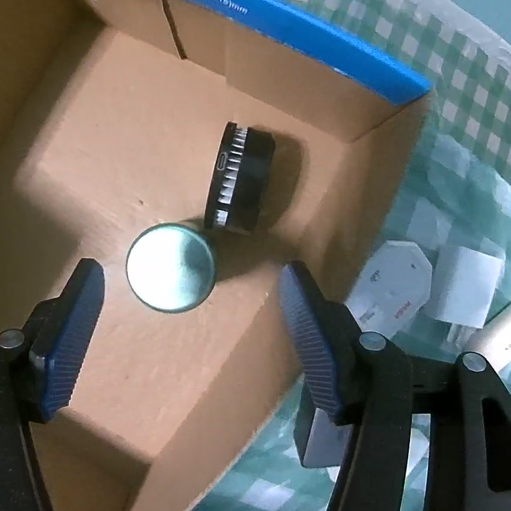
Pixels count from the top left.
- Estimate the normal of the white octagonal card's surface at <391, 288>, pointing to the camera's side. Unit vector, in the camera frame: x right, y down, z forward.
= [0.09, 0.10, -0.99]
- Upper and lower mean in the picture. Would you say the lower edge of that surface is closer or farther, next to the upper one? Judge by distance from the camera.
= Farther
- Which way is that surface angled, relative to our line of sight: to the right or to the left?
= To the right
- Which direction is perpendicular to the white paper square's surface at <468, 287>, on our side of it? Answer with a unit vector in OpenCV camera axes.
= [0.05, 0.12, -0.99]
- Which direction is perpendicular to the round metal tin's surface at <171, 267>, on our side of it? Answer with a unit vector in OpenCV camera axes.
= [0.08, 0.10, -0.99]
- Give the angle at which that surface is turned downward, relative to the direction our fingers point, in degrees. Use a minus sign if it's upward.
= -22
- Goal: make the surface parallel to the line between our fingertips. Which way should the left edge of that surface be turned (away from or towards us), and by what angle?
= Turn it 6 deg towards us
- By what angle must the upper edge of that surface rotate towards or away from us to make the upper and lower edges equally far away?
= Turn it 7 deg away from us
